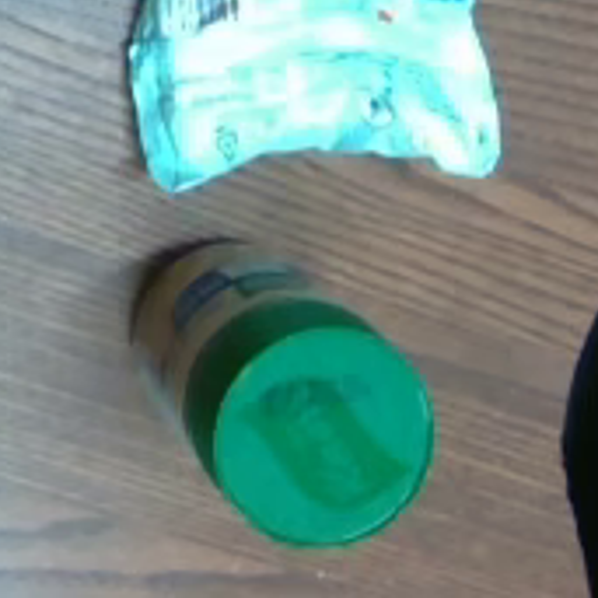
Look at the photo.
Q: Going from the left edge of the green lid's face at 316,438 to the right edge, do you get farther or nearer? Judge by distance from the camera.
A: farther
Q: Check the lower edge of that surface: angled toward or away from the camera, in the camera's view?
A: away
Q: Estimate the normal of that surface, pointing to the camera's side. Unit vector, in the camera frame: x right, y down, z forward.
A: x=0.34, y=0.28, z=-0.90
